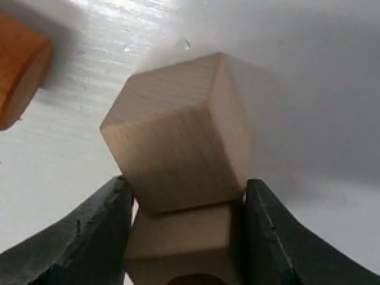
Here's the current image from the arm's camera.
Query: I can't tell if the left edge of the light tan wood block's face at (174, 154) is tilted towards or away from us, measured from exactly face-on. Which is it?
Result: away from us
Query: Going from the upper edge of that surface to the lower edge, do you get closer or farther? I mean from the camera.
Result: farther
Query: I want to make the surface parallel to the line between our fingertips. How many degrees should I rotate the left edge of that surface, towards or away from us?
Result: turn it 7 deg towards us
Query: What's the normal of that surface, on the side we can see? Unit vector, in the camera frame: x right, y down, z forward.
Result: (-0.15, 0.52, -0.84)
